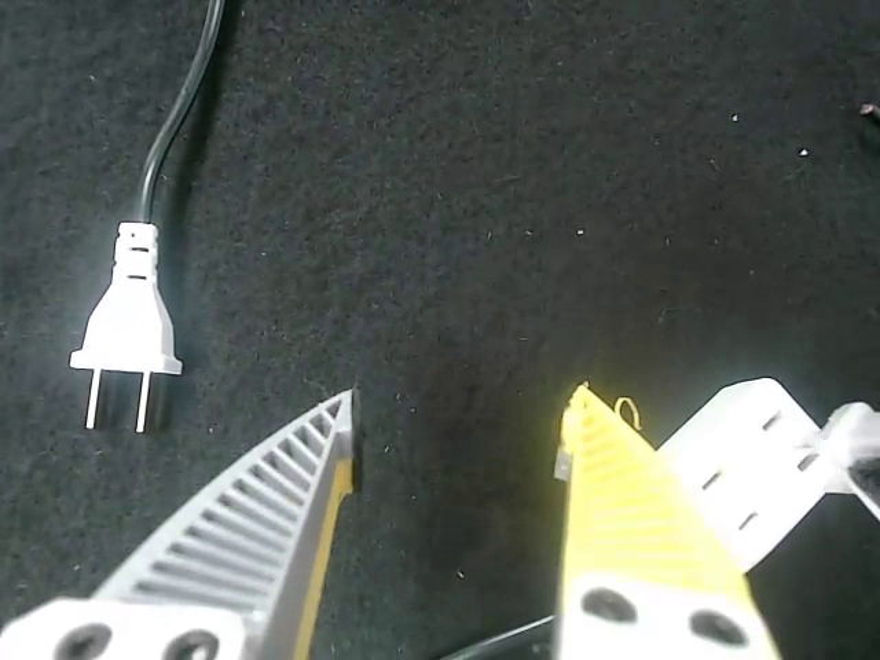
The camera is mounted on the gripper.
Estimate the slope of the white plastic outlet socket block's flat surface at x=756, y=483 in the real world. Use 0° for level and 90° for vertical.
4 degrees
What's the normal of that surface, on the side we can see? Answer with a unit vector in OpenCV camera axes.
x=0.02, y=-0.27, z=-0.96
